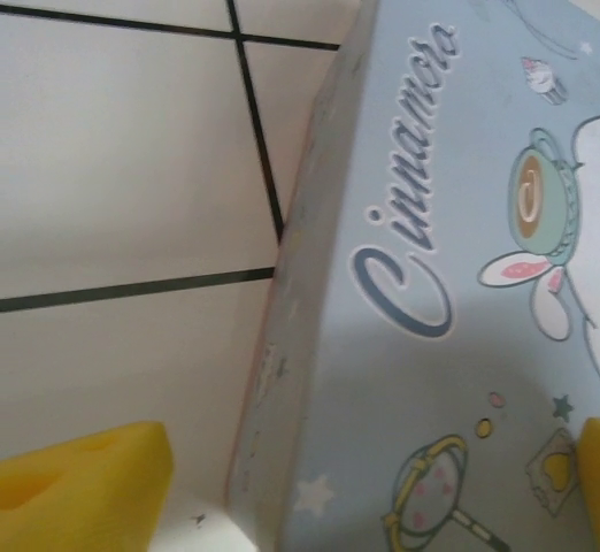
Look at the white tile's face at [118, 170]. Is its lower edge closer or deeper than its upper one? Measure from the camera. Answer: Closer
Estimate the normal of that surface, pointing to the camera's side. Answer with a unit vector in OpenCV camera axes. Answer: [0.27, -0.30, -0.91]
